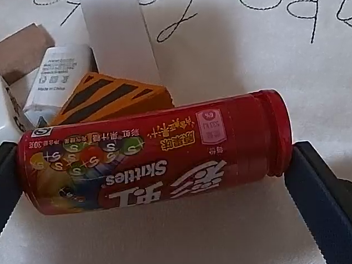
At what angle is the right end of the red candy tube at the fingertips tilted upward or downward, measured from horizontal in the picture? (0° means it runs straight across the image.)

upward by 12 deg

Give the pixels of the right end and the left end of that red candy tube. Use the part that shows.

column 290, row 124 and column 19, row 180

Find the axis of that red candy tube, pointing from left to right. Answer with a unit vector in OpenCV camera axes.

[0.98, -0.21, 0.06]

